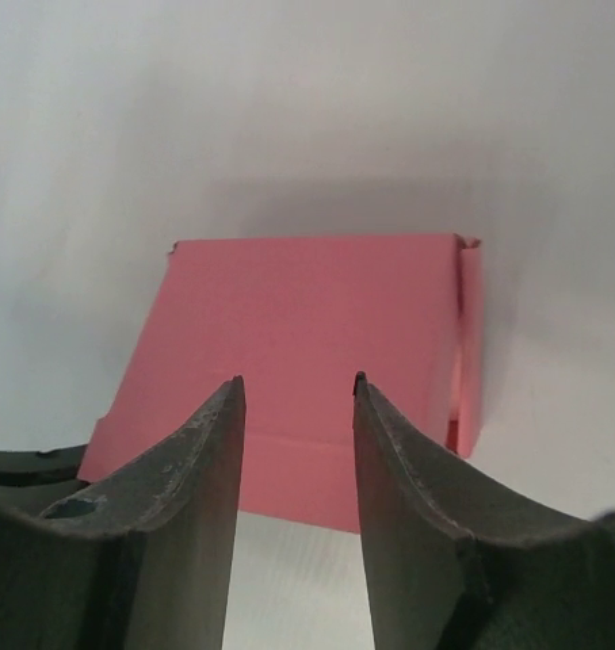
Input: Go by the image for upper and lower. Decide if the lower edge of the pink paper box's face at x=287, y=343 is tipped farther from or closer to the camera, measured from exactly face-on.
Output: Closer
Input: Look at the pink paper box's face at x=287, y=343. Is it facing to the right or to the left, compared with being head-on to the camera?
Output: Left
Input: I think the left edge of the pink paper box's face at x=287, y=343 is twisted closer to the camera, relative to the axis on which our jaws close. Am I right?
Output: No
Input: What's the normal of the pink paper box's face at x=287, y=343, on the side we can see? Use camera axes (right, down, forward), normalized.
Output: x=-0.37, y=-0.45, z=-0.82
